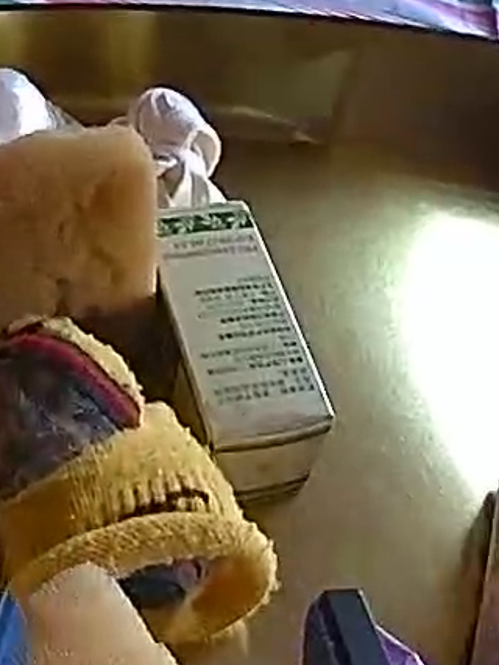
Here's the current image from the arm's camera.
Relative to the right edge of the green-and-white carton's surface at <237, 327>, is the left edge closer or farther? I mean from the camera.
closer
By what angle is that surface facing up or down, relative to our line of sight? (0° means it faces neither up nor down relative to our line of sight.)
up by 39 degrees
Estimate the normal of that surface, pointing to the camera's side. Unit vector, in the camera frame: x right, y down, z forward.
(0.20, -0.61, -0.76)
